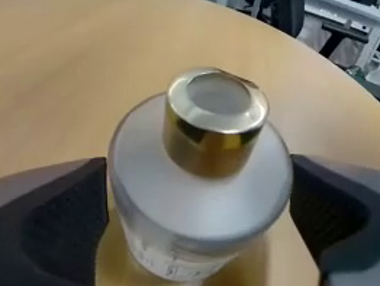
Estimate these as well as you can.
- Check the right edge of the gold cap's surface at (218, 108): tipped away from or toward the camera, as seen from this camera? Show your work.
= Normal (right, down, forward): x=0.11, y=-0.44, z=-0.89
Result: away
